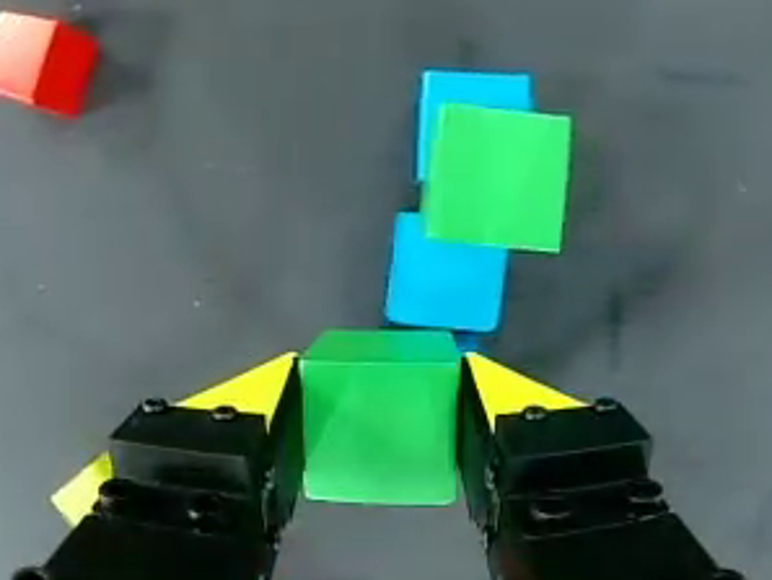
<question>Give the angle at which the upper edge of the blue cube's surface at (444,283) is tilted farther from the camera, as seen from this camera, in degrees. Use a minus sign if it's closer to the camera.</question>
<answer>-5</answer>
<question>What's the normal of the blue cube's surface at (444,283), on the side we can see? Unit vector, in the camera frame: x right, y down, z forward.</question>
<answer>x=-0.02, y=0.10, z=-0.99</answer>
